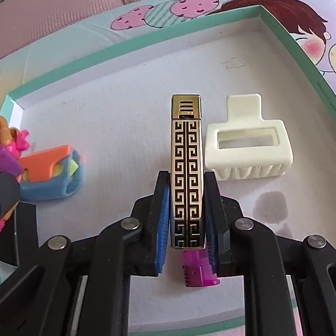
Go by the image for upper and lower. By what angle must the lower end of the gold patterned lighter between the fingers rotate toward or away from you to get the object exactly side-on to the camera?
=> Turn it 17° away from me
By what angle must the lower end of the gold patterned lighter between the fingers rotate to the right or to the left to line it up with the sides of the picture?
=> Turn it 1° left
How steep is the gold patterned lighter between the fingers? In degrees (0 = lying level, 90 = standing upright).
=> 4°
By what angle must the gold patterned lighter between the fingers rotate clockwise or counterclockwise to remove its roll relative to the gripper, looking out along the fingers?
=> Turn it 1° CW
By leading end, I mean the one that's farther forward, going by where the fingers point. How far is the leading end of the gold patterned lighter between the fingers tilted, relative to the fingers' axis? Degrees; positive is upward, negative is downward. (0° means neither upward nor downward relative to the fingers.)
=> 46
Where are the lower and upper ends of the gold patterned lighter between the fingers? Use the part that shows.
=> (187, 249) and (185, 94)
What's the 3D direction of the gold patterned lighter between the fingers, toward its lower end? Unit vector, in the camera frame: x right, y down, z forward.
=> [-0.01, 0.96, -0.28]
